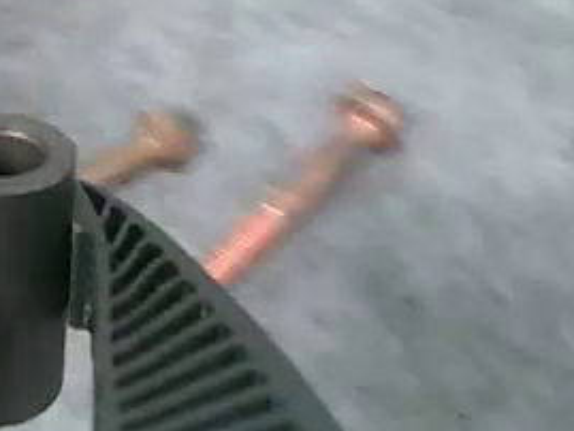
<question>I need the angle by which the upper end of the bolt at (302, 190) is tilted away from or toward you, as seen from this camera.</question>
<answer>Away by 18°.</answer>
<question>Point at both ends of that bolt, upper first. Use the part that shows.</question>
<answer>(391, 100) and (215, 279)</answer>
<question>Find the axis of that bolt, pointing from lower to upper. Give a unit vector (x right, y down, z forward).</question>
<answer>(0.67, -0.69, 0.28)</answer>
